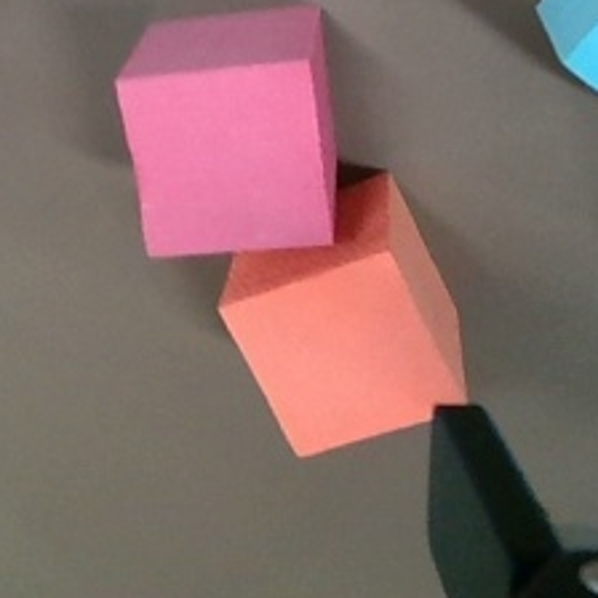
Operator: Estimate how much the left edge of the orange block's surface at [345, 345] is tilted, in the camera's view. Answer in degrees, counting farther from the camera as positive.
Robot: 3
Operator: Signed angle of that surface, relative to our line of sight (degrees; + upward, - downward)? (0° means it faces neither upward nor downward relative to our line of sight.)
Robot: -34
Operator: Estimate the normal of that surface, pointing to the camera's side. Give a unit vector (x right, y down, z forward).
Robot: [-0.09, 0.52, -0.85]
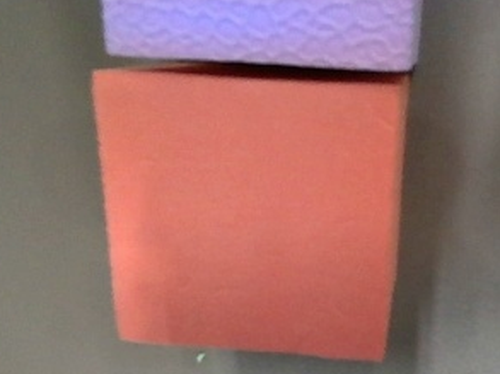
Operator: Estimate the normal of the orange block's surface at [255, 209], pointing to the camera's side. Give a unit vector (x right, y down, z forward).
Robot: [-0.24, 0.23, -0.94]
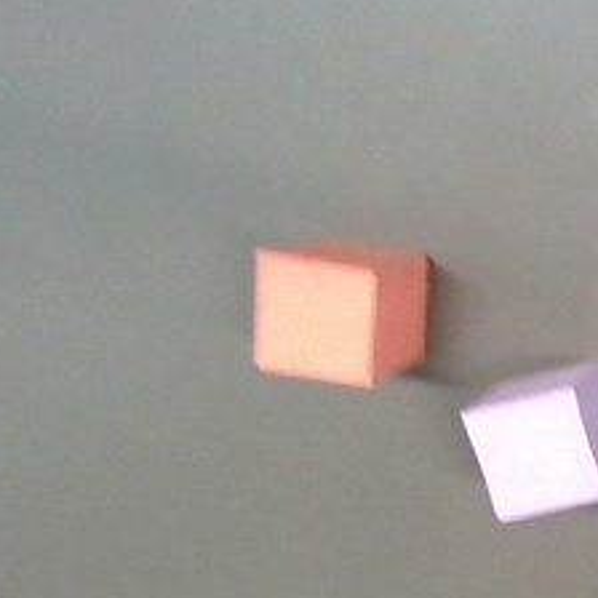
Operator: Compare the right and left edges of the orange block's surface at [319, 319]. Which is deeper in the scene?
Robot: Left.
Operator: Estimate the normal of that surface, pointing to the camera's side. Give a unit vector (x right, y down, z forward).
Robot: [-0.48, 0.19, -0.86]
